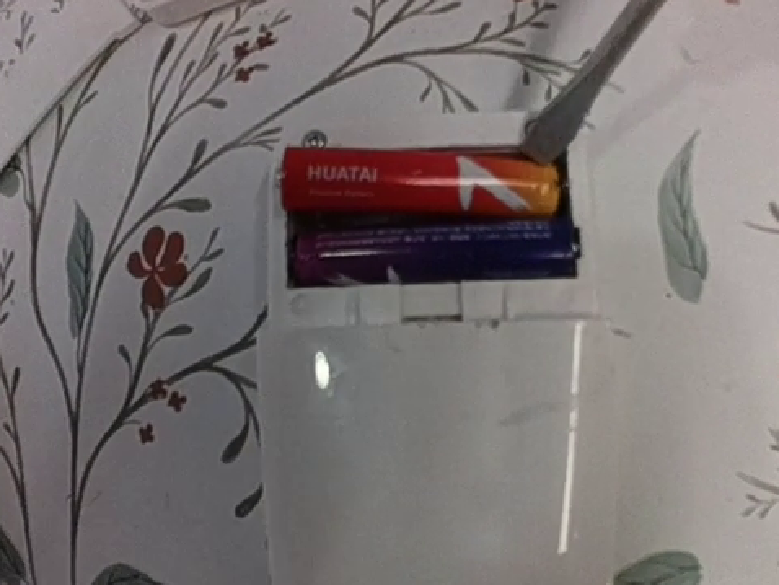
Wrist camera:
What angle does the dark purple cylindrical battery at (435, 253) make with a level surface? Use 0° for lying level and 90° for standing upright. 4 degrees
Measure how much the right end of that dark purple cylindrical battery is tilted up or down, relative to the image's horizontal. 2 degrees up
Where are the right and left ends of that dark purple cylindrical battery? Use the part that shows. (579, 249) and (291, 262)
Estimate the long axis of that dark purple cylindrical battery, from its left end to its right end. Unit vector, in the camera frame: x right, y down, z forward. [0.99, -0.05, -0.10]
